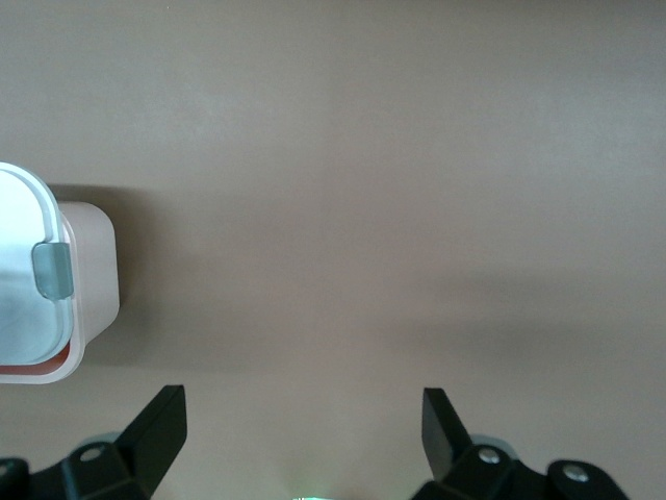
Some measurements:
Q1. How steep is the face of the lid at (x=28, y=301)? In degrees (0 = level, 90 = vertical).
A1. 2°

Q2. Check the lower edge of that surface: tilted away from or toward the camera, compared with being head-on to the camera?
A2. Away

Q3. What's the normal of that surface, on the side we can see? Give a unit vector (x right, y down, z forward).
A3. [0.00, 0.19, -0.98]

